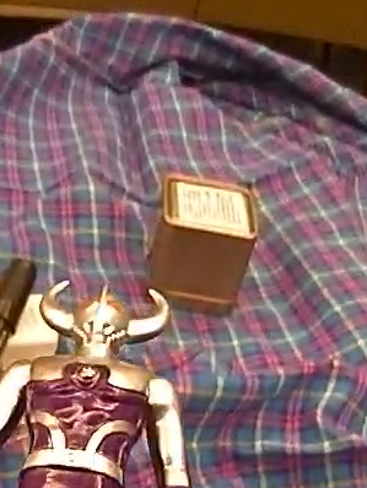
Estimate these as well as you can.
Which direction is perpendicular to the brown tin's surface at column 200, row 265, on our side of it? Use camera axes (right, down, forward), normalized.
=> [0.02, 0.55, -0.83]
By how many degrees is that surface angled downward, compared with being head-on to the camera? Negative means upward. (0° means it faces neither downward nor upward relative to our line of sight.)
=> 35
